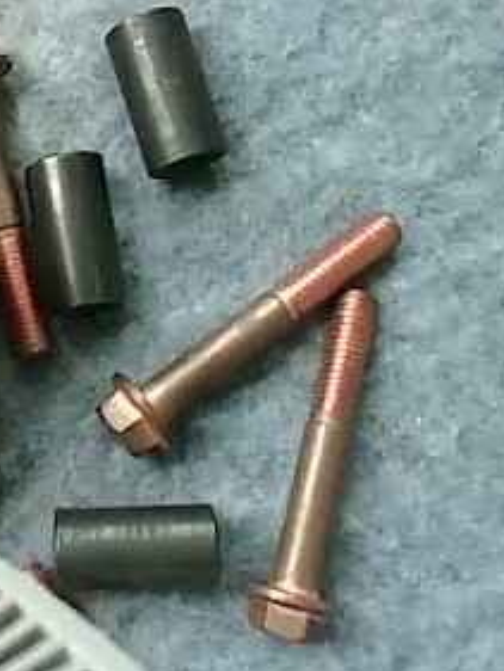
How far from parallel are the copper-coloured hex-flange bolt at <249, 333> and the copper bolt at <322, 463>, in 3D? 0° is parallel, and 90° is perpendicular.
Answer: 38 deg.
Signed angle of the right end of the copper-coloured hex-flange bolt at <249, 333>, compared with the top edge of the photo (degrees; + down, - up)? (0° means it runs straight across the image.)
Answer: -38
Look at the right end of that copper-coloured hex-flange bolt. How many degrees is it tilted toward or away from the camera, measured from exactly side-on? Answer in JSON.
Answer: {"direction": "away", "degrees": 14}
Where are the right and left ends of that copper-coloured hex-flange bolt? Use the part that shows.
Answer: <395, 221> and <115, 436>
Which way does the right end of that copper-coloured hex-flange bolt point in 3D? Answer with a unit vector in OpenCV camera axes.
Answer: [0.75, -0.61, 0.24]
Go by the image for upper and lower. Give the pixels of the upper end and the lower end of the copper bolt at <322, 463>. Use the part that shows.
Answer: <359, 289> and <284, 639>
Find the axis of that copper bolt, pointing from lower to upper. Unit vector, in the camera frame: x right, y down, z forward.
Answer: [0.20, -0.96, 0.20]
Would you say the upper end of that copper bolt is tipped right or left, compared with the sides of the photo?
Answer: Right.
